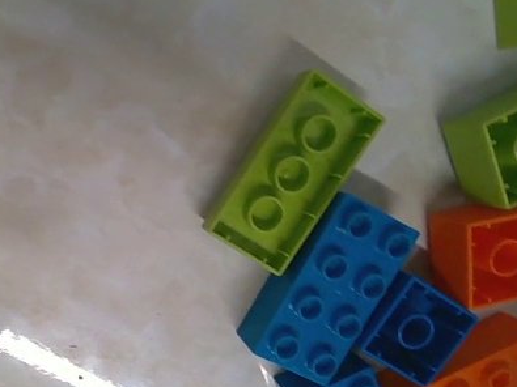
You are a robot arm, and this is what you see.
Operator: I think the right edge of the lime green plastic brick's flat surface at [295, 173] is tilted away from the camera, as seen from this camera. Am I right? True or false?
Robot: True.
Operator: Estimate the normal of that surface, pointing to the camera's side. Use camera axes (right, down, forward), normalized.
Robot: [0.35, 0.13, -0.93]
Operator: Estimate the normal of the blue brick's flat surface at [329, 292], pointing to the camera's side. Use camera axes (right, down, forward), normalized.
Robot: [0.33, 0.12, -0.94]
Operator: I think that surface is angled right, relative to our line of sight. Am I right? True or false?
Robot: True.
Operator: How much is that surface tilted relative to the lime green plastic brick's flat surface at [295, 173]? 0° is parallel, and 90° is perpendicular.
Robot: 2 degrees.
